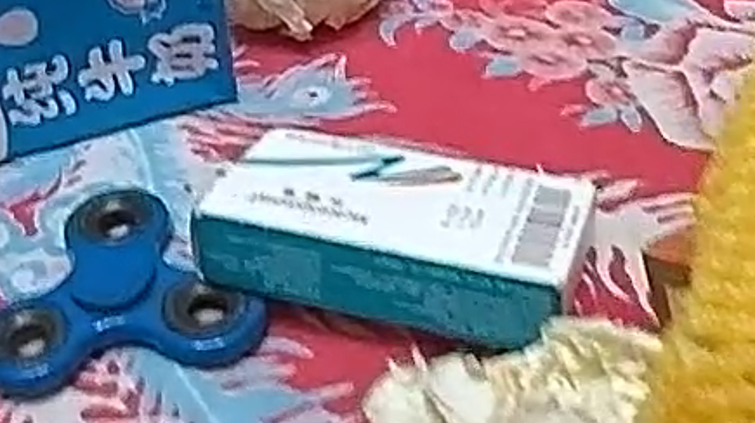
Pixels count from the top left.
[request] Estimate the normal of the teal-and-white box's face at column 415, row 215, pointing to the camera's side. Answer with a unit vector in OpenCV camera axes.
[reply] x=0.02, y=-0.85, z=-0.52
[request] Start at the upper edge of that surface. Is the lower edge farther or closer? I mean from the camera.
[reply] closer
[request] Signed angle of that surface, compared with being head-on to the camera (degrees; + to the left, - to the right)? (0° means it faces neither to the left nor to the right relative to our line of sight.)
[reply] -4
